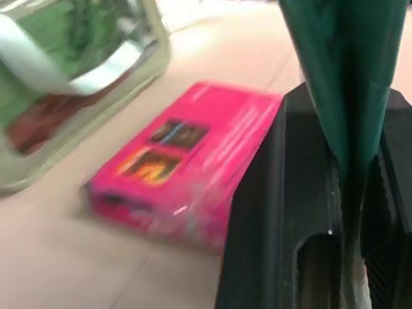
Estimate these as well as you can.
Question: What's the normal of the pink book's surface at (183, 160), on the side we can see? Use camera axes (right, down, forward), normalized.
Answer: [-0.23, -0.74, -0.63]

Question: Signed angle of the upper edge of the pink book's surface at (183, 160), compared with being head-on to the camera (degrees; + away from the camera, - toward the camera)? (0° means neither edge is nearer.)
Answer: 50

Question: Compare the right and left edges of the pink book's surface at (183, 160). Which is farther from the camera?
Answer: The left edge

